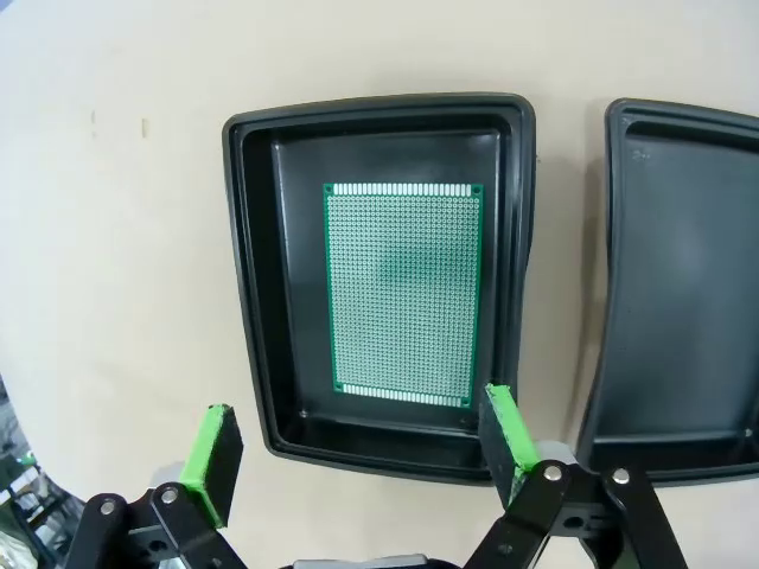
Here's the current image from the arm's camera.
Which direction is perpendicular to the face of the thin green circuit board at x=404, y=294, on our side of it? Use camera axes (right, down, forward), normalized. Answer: x=-0.26, y=0.28, z=-0.92
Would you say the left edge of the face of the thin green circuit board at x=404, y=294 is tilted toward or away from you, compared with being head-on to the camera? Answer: away
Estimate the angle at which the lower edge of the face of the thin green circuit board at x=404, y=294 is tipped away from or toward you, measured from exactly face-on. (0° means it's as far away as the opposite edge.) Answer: 18° away
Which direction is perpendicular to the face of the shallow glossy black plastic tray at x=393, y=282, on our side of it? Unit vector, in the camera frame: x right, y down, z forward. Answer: x=-0.25, y=0.28, z=-0.93
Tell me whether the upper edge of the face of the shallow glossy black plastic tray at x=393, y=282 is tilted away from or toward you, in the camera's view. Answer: toward
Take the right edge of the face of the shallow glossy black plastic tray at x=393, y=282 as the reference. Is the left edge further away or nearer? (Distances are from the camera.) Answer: further away
